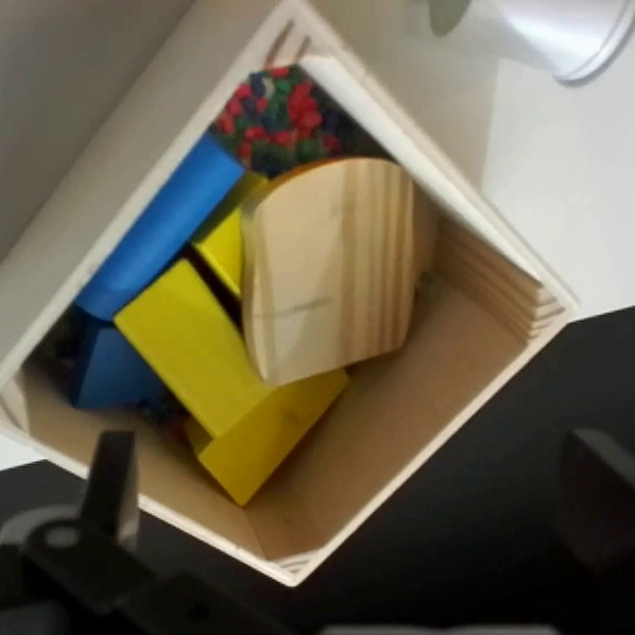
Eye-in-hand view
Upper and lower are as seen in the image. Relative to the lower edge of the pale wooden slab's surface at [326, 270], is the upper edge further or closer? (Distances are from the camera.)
closer

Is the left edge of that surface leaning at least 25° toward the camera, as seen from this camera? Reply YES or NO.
YES

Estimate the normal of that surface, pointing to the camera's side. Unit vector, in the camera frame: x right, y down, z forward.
(0.51, 0.35, -0.78)

